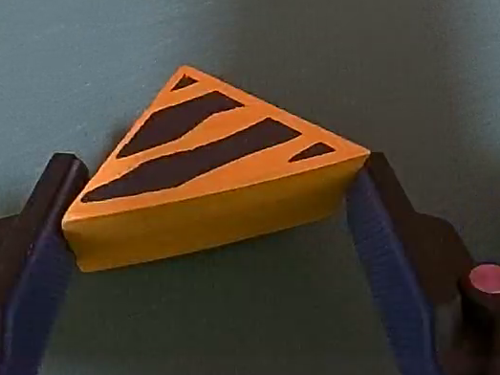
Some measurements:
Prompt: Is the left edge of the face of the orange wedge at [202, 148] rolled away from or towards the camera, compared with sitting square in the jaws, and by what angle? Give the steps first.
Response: Normal (right, down, forward): (0.07, -0.47, -0.88)
Line between the fingertips: (1.00, 0.00, 0.06)
Result: 1 degree towards the camera

